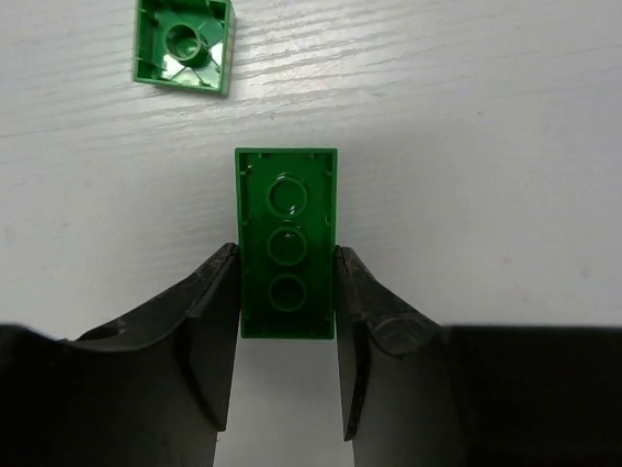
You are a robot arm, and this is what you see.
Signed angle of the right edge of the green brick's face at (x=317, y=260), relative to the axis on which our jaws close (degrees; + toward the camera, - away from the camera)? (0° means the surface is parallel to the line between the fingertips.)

0

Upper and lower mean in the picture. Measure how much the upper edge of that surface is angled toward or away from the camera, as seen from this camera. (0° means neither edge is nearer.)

18 deg toward the camera

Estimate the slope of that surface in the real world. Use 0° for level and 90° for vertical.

5 deg

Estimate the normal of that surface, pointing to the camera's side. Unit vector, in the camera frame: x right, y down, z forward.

x=0.00, y=0.24, z=-0.97

